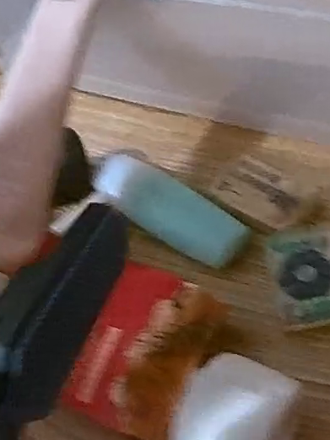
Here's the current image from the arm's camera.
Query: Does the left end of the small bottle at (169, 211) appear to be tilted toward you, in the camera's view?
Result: No
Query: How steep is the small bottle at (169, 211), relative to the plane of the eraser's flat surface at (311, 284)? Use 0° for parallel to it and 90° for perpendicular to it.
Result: 7 degrees
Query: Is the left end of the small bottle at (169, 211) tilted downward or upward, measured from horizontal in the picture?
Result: Up
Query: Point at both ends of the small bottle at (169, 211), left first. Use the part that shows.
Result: (102, 164) and (238, 254)
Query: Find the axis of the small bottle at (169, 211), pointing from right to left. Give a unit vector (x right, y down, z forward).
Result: (-0.71, -0.48, 0.52)
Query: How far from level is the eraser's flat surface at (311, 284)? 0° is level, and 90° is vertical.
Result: 12 degrees
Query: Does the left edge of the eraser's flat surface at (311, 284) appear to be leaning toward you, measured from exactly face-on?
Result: No
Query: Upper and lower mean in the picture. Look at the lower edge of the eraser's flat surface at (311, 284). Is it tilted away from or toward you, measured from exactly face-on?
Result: Toward
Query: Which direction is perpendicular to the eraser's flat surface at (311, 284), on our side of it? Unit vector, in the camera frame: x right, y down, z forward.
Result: (-0.45, -0.44, -0.78)
